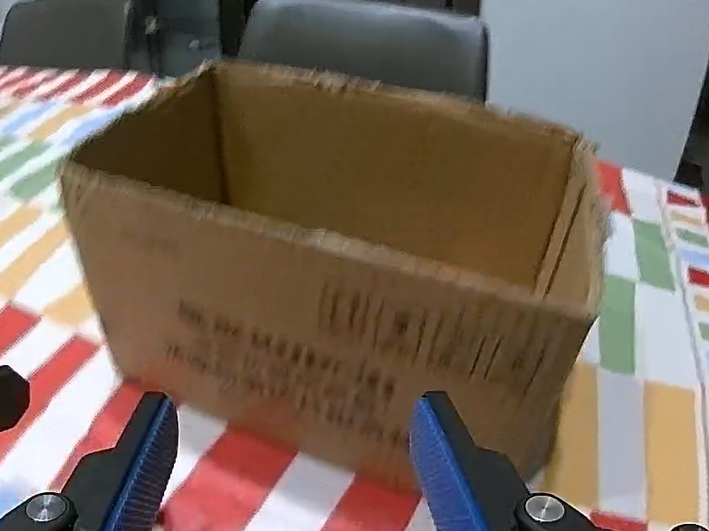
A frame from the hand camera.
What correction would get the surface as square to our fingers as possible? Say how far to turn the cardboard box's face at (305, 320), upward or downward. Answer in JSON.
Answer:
{"turn": "up", "degrees": 25}
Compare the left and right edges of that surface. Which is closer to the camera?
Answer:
the right edge
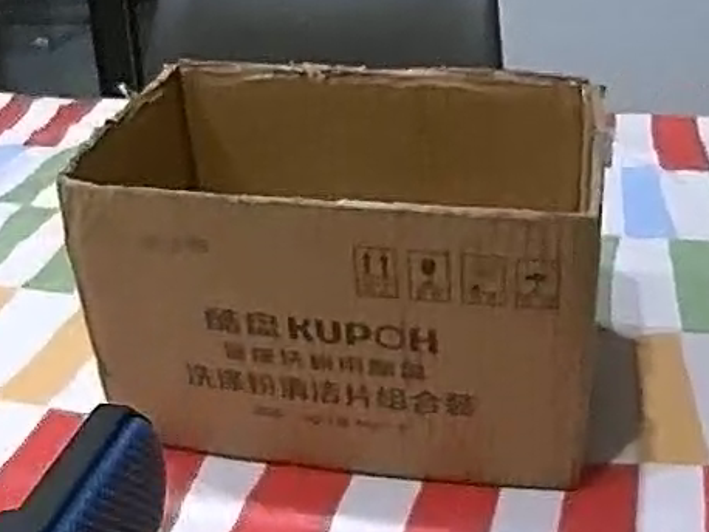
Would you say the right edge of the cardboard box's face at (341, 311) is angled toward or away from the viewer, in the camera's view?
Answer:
toward
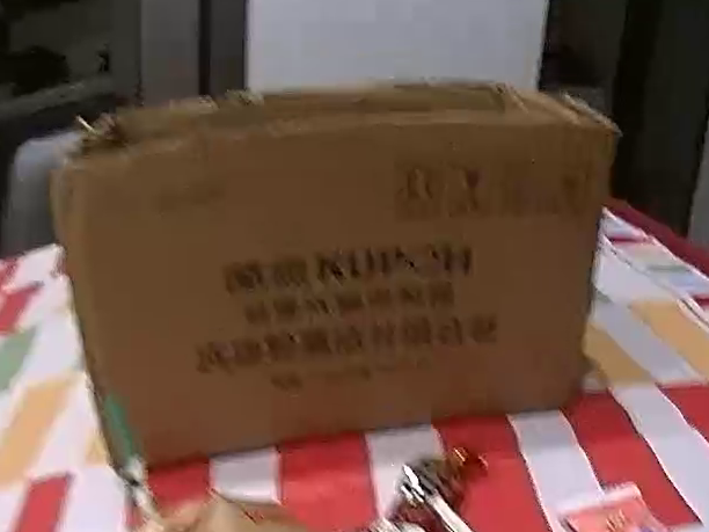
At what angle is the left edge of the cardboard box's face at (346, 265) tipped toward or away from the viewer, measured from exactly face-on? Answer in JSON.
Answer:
{"direction": "toward", "degrees": 7}
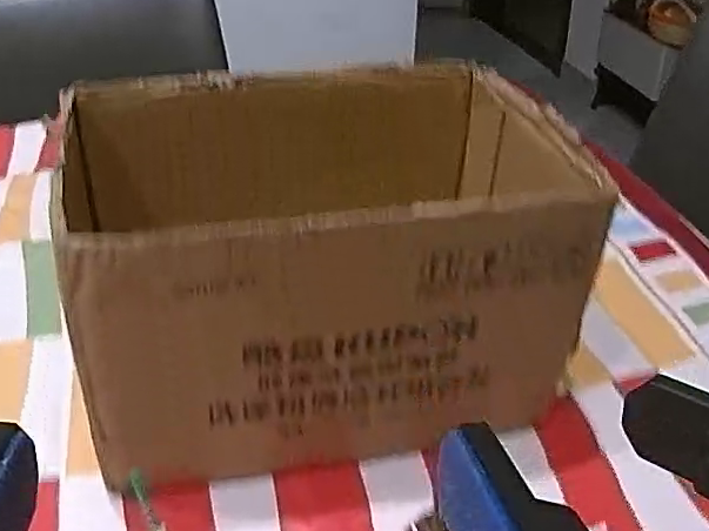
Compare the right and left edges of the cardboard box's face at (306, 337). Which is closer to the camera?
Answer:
the left edge
